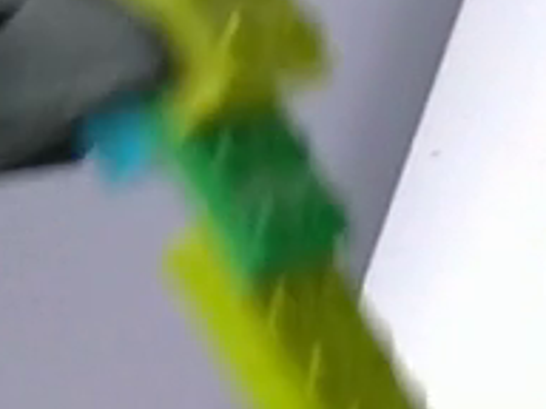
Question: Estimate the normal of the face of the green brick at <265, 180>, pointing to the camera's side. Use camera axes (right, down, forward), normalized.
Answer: [0.50, -0.17, -0.85]

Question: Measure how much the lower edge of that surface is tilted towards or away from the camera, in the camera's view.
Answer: 12 degrees towards the camera

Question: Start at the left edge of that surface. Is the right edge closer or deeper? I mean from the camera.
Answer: Deeper

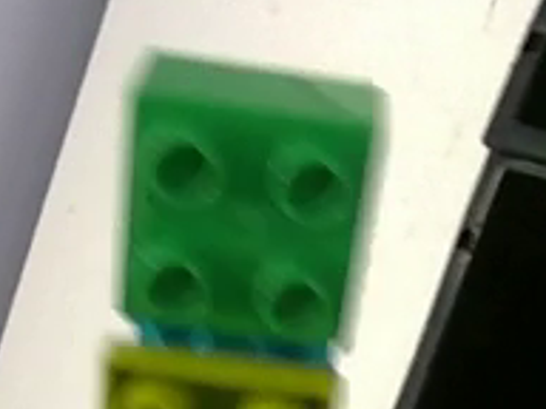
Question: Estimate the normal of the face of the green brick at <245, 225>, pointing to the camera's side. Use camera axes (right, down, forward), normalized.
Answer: [-0.08, 0.29, -0.95]

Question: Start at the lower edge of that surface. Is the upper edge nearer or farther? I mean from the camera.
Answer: Nearer

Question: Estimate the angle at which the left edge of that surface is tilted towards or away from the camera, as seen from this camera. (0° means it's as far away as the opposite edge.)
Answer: 6 degrees away from the camera

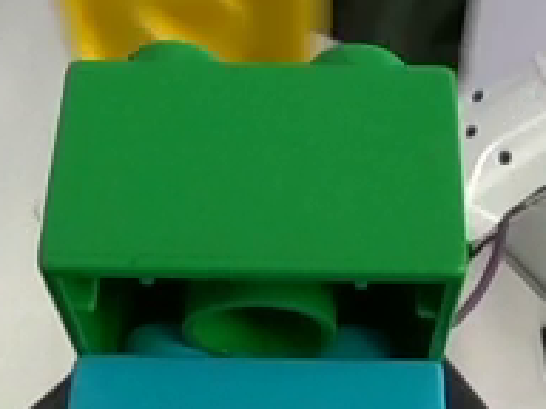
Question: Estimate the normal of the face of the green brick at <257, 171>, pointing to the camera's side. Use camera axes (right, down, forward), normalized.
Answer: [-0.01, -0.44, -0.90]

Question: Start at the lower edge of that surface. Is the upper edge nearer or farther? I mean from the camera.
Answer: Farther

